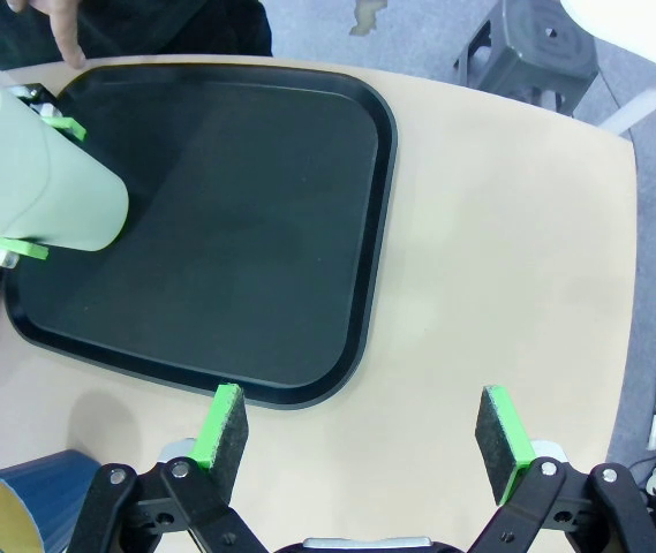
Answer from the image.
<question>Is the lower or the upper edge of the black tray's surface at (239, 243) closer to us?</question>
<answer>lower</answer>
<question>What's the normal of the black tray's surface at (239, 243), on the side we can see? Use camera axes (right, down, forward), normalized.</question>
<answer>[-0.05, -0.08, -1.00]</answer>
